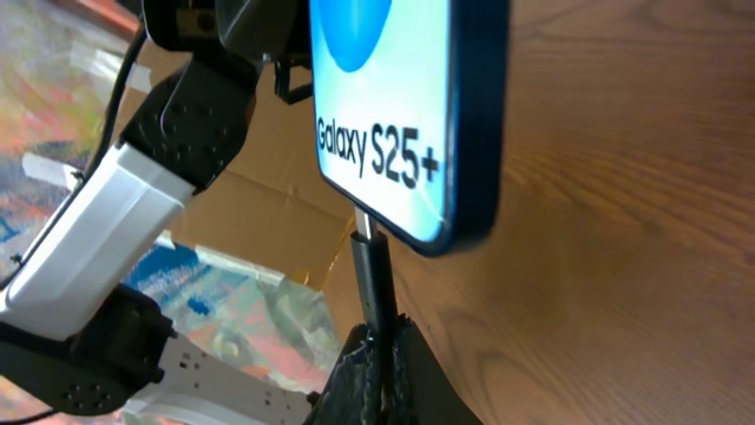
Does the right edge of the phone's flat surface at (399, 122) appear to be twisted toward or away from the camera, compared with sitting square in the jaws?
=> toward the camera
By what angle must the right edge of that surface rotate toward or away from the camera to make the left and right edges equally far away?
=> turn it away from the camera by 62 degrees
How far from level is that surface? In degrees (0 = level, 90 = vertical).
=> 30 degrees
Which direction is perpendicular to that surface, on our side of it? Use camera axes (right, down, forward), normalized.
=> (-0.90, 0.14, -0.41)
